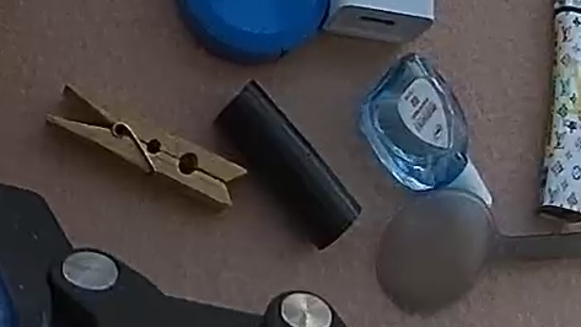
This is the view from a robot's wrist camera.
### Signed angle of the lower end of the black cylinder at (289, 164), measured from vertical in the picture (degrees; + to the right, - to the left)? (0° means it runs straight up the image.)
39

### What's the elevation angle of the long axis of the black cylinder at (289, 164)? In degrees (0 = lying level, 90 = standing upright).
0°

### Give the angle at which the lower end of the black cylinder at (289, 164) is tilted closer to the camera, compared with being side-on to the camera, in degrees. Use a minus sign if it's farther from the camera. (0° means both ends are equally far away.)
-5

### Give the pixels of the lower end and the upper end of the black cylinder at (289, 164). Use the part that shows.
(343, 232) and (232, 97)

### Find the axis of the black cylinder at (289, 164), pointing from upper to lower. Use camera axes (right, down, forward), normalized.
x=0.67, y=0.74, z=0.09

